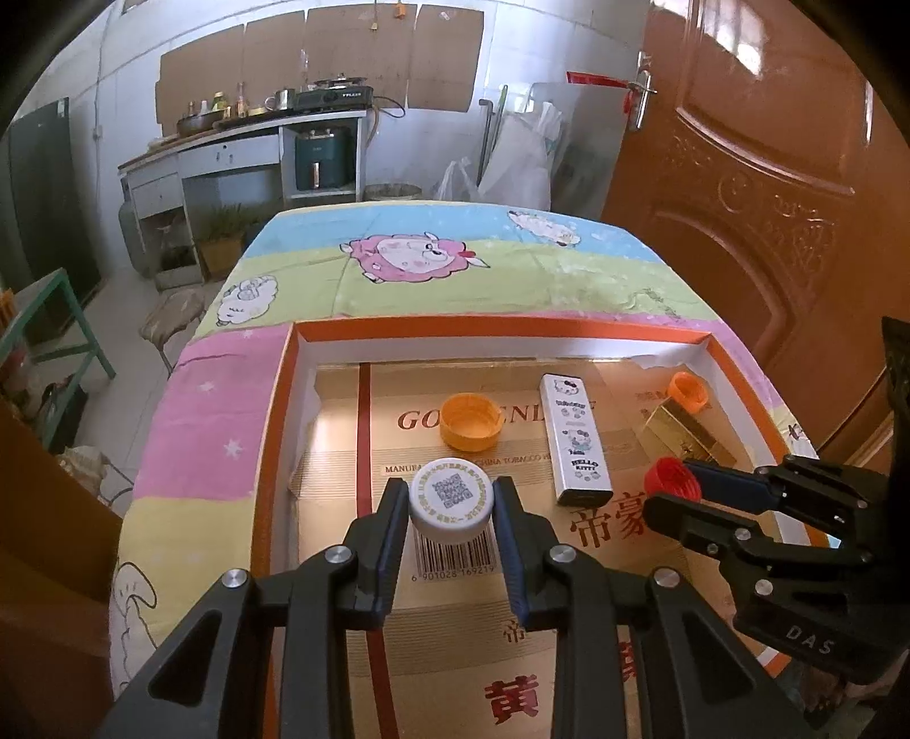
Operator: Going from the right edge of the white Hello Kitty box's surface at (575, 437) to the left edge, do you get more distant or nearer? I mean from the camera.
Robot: nearer
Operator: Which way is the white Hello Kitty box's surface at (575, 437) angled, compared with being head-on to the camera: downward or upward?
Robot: up
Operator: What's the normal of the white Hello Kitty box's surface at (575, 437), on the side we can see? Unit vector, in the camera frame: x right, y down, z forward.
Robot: [0.13, -0.76, -0.64]
